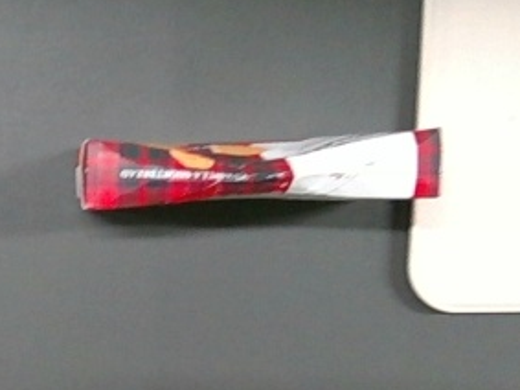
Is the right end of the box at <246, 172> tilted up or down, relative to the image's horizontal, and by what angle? up by 2 deg
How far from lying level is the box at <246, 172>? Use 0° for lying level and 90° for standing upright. 0 deg
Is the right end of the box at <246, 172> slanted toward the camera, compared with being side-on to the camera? no
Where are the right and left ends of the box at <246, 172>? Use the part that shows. <441, 166> and <76, 179>
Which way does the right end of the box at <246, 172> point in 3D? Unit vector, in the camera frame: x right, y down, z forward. [0.96, -0.01, 0.28]
